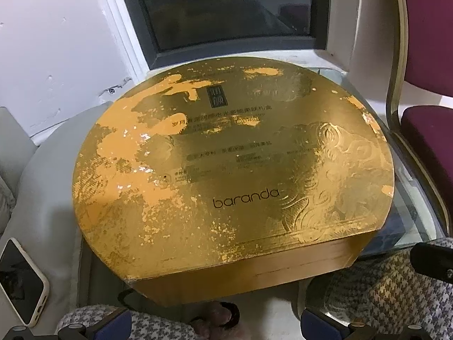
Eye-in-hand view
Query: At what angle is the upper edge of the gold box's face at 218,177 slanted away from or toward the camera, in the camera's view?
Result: away from the camera by 37 degrees
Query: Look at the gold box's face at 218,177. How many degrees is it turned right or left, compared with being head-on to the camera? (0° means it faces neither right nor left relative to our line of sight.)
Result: left by 9 degrees
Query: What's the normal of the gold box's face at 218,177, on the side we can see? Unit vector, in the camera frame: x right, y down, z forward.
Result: [-0.09, -0.62, -0.78]
